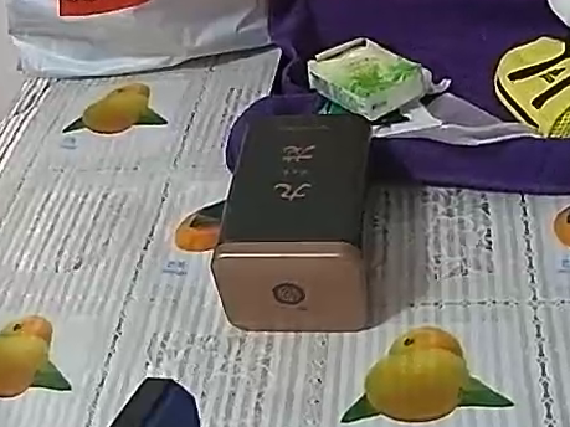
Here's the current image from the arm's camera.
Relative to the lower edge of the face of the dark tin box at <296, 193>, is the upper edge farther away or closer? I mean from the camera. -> farther away
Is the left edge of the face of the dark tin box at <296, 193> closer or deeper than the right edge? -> deeper
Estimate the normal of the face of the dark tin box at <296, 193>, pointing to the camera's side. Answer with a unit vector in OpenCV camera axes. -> x=-0.15, y=-0.71, z=-0.69
